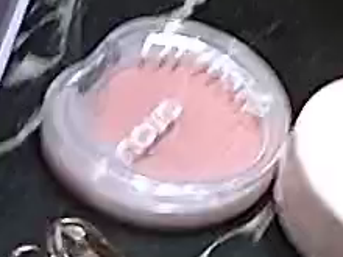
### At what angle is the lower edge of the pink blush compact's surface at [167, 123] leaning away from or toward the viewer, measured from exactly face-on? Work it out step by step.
Normal (right, down, forward): [0.19, -0.63, -0.75]
Result: toward the viewer by 40°

